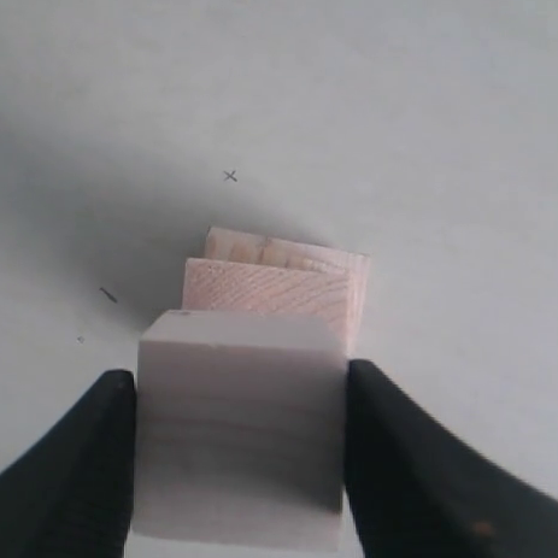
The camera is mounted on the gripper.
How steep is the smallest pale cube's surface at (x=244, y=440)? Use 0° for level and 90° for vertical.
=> 4 degrees
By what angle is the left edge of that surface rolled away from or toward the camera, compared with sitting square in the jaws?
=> 3 degrees away
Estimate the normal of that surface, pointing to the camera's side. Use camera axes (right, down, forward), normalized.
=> x=0.05, y=0.07, z=-1.00
